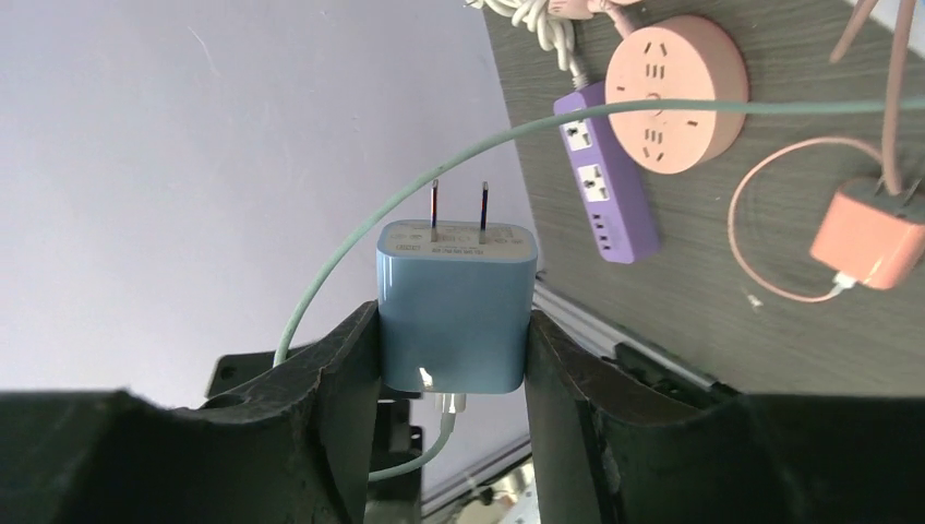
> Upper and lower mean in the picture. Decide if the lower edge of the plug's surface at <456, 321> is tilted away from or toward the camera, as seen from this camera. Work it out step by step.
Normal (right, down, forward): (0.02, 0.37, -0.93)
Result: Away from the camera.
